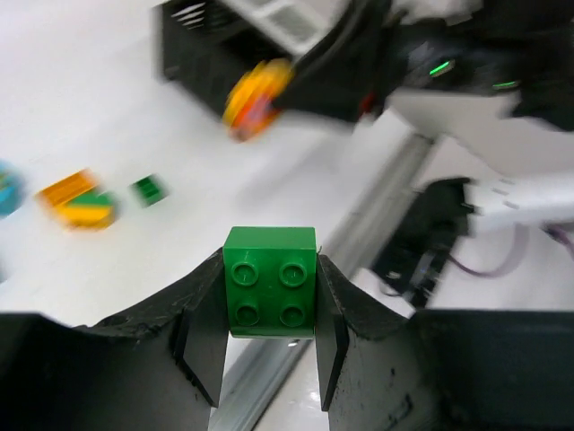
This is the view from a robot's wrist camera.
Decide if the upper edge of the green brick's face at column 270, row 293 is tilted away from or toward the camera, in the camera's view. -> Toward.
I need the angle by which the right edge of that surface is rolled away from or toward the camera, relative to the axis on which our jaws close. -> Toward by 1°.
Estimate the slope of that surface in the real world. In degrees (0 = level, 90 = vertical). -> 47°.
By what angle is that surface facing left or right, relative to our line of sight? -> Left by 4°.
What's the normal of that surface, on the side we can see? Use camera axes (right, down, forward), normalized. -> [-0.02, 0.29, -0.96]
